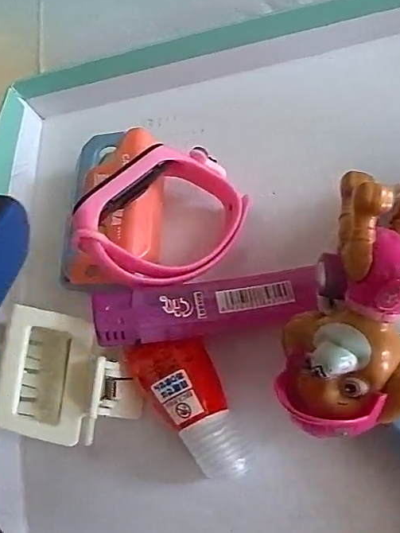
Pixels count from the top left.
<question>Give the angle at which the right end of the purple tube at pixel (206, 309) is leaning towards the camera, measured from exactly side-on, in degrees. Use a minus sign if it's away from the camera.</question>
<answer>-6</answer>
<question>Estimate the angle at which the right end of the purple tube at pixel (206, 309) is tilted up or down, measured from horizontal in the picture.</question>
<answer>8 degrees up</answer>
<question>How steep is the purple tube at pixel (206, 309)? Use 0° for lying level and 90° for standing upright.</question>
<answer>18 degrees</answer>
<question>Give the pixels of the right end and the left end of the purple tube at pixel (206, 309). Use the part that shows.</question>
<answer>(320, 288) and (91, 321)</answer>
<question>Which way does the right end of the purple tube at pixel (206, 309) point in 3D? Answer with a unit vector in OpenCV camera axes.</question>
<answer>x=0.99, y=-0.14, z=0.09</answer>
